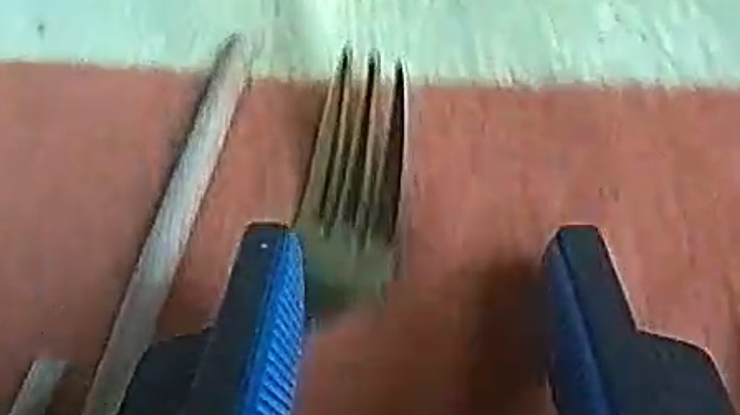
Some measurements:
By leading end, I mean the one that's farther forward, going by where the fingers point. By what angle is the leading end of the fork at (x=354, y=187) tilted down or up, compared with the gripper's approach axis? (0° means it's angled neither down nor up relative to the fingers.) 47° up
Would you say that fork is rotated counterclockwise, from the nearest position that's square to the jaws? no
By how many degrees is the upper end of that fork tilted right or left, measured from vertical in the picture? 7° right
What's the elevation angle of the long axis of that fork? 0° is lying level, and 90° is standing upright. 1°
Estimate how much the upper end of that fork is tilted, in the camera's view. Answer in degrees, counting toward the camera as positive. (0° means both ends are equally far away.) -17
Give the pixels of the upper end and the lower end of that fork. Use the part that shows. (x=371, y=53) and (x=337, y=320)
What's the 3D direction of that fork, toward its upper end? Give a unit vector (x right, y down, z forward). [0.11, -0.95, 0.27]
